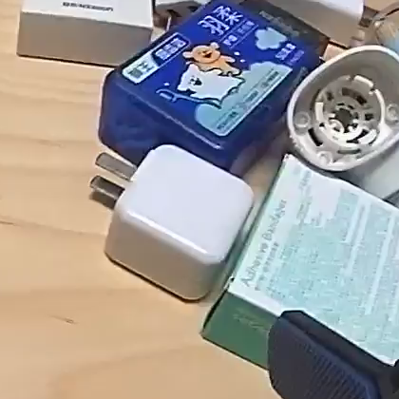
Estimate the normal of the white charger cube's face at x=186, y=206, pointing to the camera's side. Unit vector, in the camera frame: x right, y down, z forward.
[0.25, -0.55, -0.80]
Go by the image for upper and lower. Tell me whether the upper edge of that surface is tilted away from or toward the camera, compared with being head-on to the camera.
away
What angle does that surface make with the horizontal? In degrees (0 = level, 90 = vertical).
5 deg
